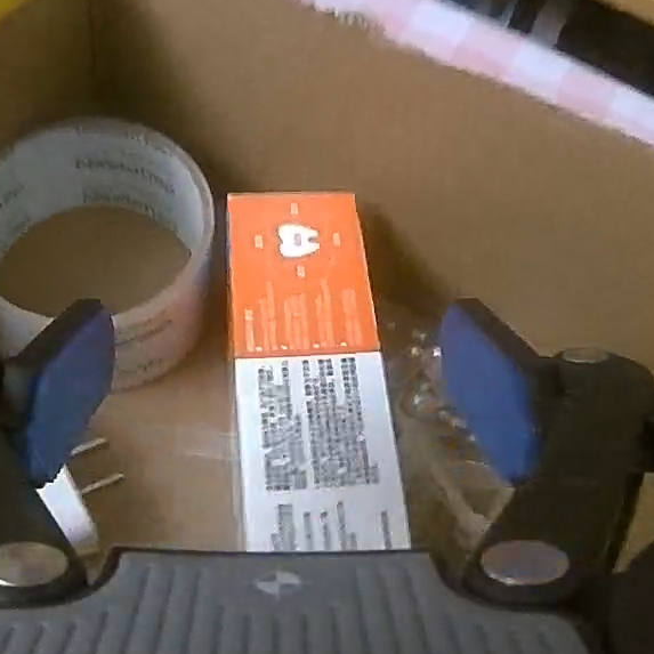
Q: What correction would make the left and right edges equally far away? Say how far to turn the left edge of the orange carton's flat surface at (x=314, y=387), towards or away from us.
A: turn it 4° away from us
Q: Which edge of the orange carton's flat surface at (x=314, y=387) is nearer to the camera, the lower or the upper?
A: the lower edge
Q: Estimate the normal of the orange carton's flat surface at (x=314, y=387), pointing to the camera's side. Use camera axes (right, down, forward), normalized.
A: (0.07, -0.49, -0.87)
